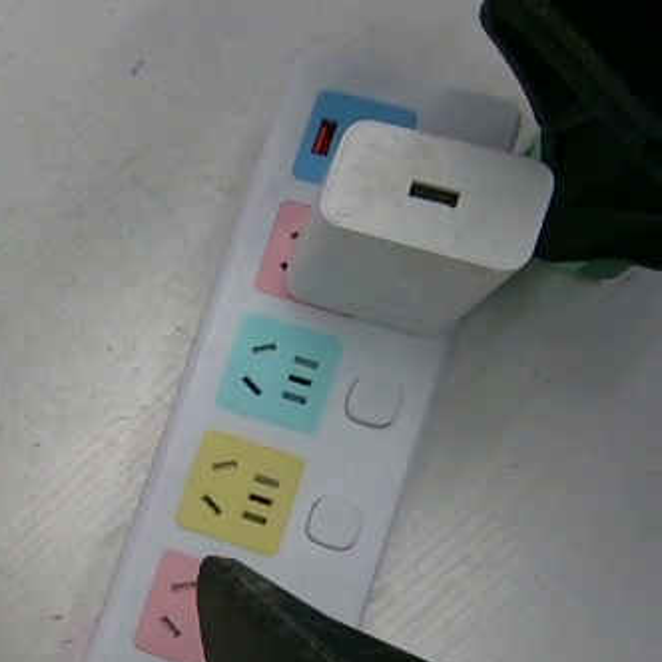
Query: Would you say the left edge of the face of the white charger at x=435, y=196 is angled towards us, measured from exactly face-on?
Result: Yes.
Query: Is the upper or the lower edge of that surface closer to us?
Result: The lower edge.
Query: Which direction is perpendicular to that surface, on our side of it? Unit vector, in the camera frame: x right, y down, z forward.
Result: x=0.21, y=-0.30, z=-0.93
